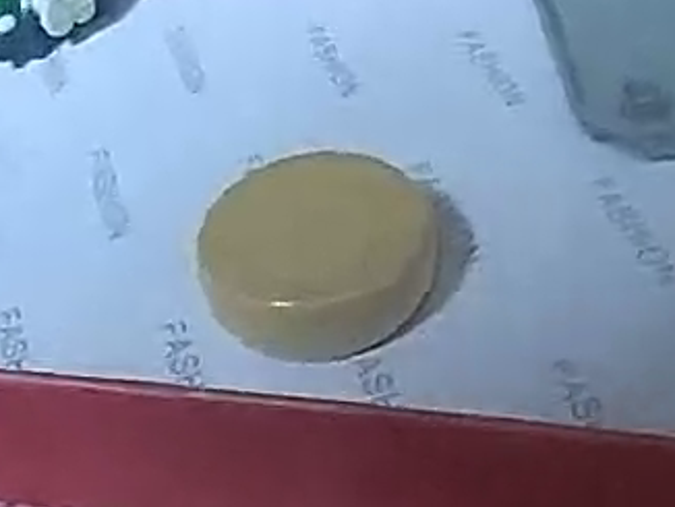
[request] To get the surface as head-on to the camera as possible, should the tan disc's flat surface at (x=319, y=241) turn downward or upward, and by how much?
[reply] Turn it 44° down
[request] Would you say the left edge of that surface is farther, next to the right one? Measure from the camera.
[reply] Yes
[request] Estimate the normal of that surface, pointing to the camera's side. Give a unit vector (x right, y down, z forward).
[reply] (-0.21, -0.67, -0.71)
